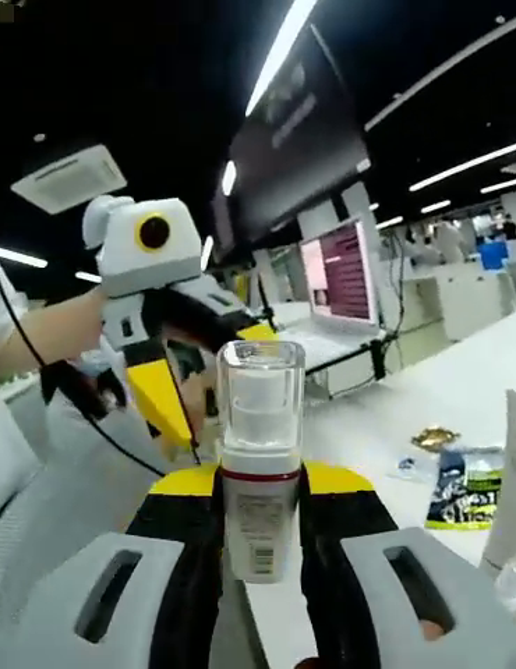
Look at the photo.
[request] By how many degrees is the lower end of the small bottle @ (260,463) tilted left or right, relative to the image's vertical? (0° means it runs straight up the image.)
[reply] 0 degrees
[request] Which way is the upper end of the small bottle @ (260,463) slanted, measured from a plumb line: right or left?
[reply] right
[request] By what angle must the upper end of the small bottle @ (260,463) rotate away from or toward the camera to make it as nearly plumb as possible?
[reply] turn it toward the camera by 2 degrees
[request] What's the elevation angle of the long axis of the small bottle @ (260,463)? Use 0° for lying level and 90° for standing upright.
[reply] 74 degrees
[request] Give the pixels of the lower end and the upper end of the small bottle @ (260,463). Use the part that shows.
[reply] (260,582) and (260,342)
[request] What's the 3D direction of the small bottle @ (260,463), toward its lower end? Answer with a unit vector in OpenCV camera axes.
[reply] x=0.00, y=1.00, z=0.06
